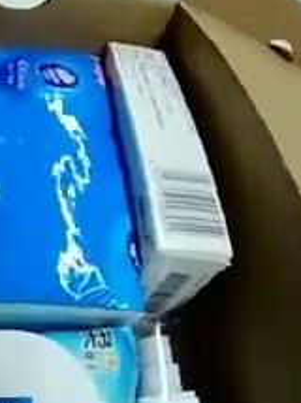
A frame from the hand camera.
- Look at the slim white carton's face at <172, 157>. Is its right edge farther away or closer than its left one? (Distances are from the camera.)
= Farther away
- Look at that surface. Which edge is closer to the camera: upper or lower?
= The lower edge
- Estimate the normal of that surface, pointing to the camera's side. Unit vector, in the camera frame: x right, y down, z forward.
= (0.24, -0.60, -0.76)
